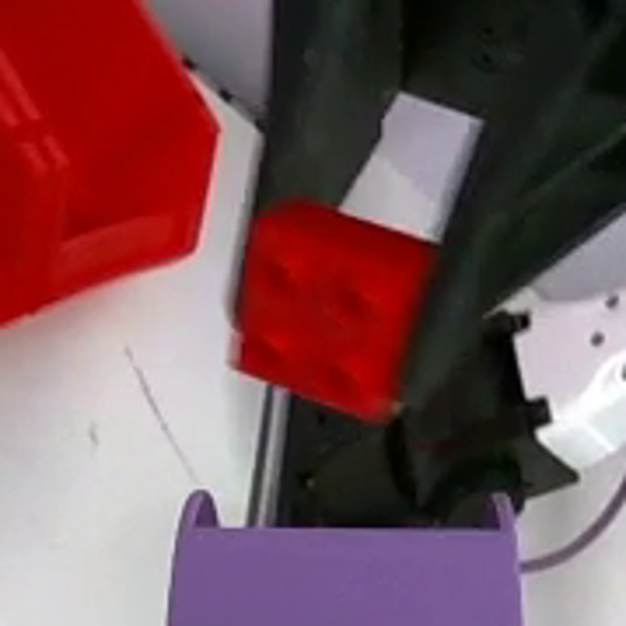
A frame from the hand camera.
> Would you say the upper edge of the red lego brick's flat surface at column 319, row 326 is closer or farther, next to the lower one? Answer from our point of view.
Closer.
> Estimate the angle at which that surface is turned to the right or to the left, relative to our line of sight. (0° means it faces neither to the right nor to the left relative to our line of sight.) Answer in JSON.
{"direction": "left", "degrees": 23}
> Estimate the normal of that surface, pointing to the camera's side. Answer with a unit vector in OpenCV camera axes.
(-0.37, 0.38, -0.85)
